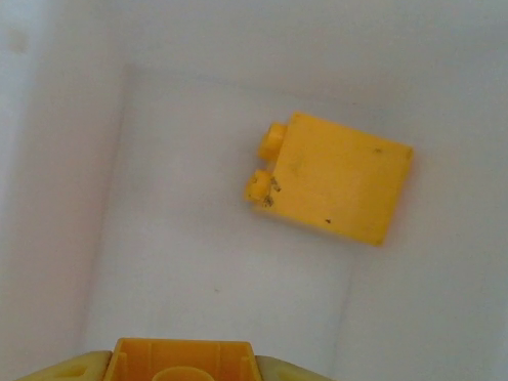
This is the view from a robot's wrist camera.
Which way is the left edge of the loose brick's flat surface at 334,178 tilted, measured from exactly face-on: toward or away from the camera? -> Toward the camera.
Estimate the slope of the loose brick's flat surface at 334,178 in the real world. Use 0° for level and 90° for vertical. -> 4°.
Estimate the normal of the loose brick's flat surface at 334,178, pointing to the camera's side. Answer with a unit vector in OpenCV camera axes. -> x=0.14, y=0.00, z=-0.99
